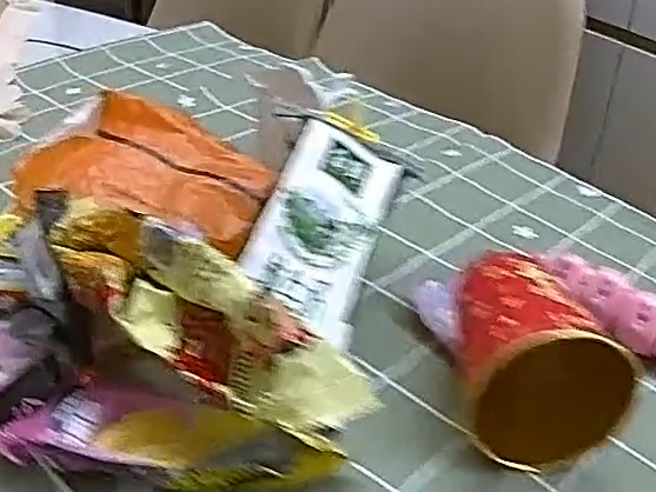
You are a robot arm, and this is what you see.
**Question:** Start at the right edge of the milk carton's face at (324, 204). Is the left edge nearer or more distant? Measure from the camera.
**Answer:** Nearer

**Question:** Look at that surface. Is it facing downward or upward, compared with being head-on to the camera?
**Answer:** Up

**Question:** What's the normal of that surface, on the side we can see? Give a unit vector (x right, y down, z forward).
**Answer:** [0.49, -0.47, -0.74]

